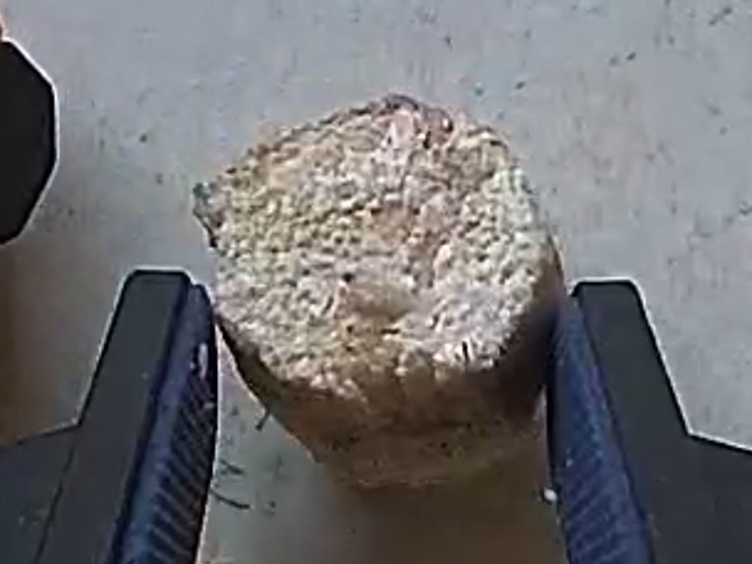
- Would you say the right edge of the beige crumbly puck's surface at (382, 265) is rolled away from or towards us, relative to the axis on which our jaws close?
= Towards.
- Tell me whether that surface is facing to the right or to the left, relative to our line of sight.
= Left.
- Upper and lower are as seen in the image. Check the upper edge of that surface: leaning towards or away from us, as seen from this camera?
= Away.
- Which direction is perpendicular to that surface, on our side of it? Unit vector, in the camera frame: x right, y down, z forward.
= [-0.16, -0.46, -0.87]
